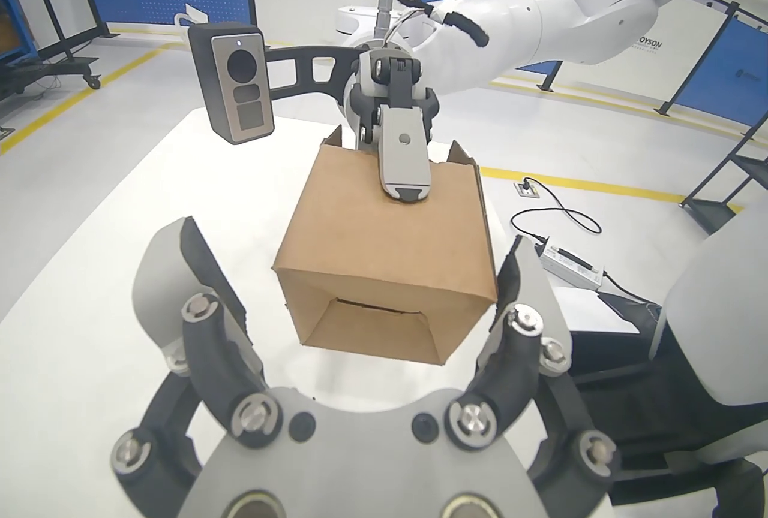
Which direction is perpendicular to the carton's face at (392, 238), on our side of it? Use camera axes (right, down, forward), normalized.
(0.10, -0.52, -0.85)

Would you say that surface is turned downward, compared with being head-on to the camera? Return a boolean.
False

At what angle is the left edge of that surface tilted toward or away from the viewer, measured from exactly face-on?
Toward by 8°

